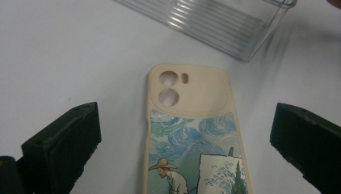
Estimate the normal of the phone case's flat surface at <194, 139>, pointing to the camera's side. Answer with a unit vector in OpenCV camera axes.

x=0.09, y=-0.50, z=-0.86

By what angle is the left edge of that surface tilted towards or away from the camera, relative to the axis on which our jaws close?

5 degrees towards.

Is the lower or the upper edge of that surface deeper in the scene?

Upper.

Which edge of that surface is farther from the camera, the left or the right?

Right.

